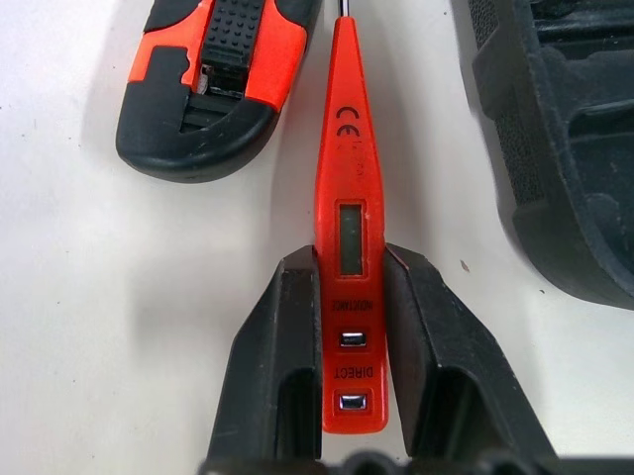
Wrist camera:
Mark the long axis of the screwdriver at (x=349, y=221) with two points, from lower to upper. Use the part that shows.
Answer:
(x=354, y=433) and (x=344, y=0)
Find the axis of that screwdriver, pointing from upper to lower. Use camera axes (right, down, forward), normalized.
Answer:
[0.01, 0.99, -0.15]
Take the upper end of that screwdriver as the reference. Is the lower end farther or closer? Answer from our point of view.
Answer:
Closer.
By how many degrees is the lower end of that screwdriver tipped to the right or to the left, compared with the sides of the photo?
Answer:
1° right.
